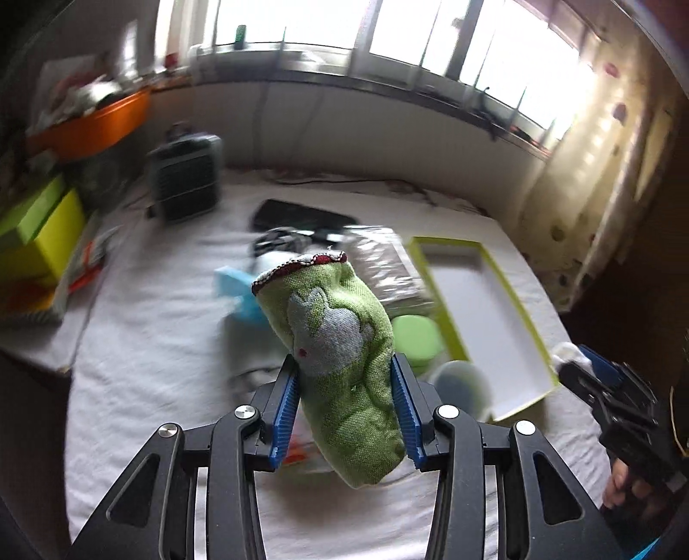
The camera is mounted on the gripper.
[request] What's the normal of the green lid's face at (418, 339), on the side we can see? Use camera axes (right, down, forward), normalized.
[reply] x=0.18, y=-0.65, z=-0.74
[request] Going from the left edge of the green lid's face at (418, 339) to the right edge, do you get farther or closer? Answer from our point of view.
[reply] Farther.
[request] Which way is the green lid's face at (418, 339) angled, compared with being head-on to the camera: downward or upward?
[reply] Upward.
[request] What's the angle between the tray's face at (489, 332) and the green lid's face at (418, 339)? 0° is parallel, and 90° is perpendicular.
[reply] 0°.
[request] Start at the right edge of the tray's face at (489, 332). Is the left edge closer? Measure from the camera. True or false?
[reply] True.
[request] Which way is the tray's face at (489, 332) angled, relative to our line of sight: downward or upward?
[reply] Upward.
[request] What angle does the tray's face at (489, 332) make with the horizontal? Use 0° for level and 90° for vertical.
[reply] 1°.
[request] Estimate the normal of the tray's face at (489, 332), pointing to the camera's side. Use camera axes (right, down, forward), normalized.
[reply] x=0.18, y=-0.65, z=-0.74
